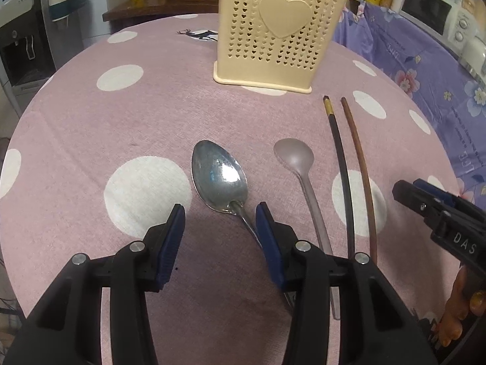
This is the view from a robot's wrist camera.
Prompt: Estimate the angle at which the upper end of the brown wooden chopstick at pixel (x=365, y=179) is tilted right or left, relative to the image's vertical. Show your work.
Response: Ends: upper (x=342, y=97); lower (x=373, y=264)
Result: 10 degrees left

